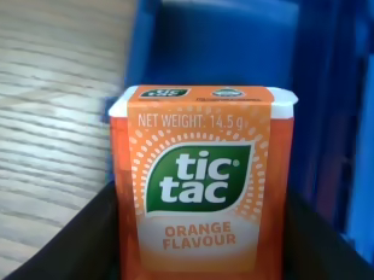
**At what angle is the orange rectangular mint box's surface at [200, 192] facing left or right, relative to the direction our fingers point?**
1° right

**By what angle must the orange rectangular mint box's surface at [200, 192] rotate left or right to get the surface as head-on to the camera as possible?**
turn it 2° right

